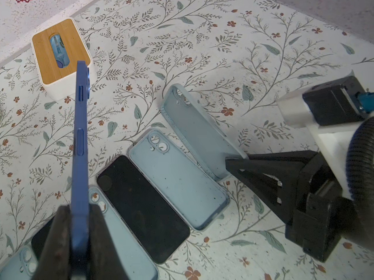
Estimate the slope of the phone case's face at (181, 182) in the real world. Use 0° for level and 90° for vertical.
0°.

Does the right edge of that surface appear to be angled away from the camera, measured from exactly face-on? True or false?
True.

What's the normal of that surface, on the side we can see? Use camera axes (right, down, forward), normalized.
[0.18, -0.34, -0.92]

